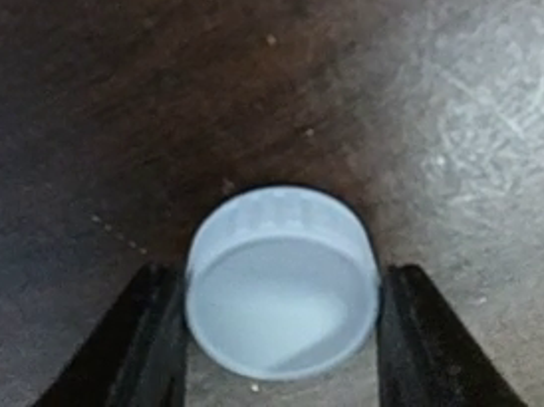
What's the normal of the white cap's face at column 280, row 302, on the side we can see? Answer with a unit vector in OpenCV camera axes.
x=-0.04, y=0.37, z=-0.93
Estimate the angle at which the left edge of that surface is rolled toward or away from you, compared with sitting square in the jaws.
Away by 2°.
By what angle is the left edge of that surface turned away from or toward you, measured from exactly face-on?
Away by 2°.
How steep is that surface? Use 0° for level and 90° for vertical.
8°.
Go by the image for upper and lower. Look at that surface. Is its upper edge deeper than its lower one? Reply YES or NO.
NO
